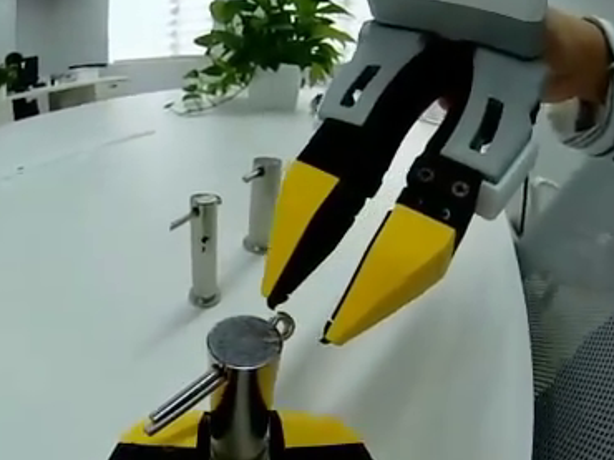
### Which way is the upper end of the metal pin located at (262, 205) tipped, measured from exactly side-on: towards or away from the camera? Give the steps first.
Ends: upper (268, 157); lower (256, 254)
Axis, lower to upper (right, down, forward): [0.18, -0.87, -0.46]
Result: Towards.

